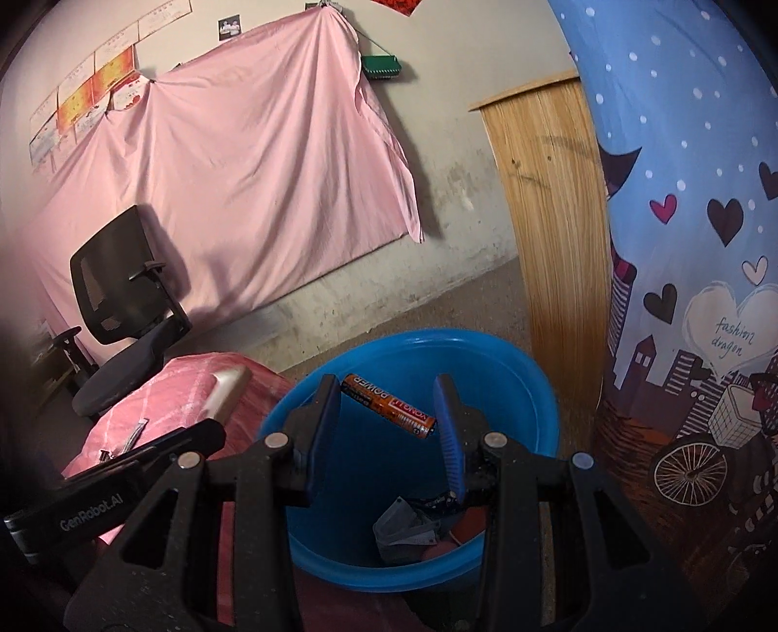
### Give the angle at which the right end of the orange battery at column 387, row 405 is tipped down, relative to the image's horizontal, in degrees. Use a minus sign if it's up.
31

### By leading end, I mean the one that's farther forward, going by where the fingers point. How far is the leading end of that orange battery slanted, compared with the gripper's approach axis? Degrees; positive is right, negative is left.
-57

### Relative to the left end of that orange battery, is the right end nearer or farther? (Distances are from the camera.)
nearer

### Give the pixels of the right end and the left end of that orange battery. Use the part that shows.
column 432, row 431 and column 344, row 378

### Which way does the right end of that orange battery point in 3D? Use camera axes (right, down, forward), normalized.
[0.82, 0.40, -0.41]

